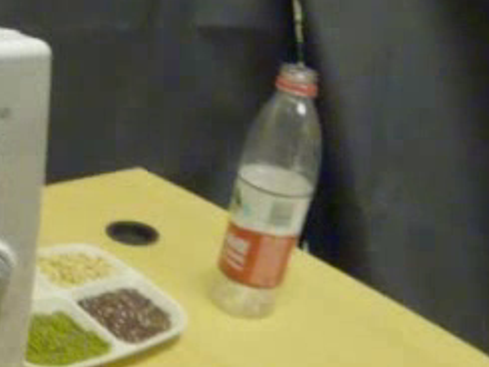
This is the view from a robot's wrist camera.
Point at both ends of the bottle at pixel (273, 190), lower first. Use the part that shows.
(237, 315) and (298, 64)
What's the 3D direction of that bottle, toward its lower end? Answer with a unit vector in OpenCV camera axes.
x=-0.21, y=0.94, z=0.28
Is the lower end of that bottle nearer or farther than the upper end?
Farther.
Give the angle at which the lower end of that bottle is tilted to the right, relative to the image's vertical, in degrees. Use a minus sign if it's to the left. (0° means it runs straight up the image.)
-14
